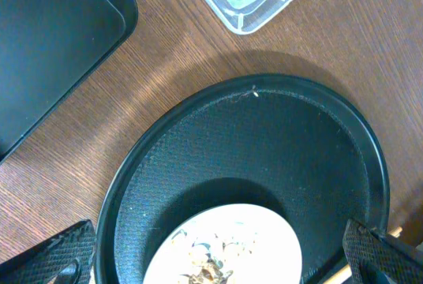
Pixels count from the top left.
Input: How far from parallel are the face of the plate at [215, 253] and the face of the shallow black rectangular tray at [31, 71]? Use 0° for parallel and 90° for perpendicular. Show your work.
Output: Normal (right, down, forward): [0.28, 0.10, -0.95]
Other normal: [0.27, 0.17, -0.95]
Result: 4°.
